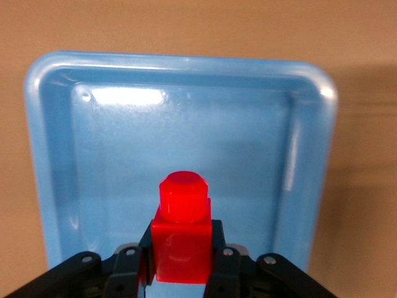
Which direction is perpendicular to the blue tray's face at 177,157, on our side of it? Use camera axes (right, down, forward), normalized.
[0.01, 0.25, -0.97]

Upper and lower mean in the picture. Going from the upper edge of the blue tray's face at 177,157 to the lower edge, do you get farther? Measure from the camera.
Yep.

